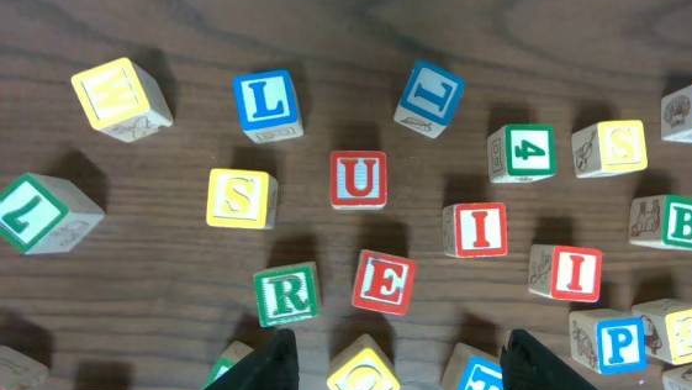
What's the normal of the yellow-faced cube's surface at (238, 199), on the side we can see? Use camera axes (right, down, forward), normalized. x=-0.01, y=-0.09, z=-1.00
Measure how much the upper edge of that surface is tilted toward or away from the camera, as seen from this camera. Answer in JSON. {"direction": "away", "degrees": 5}
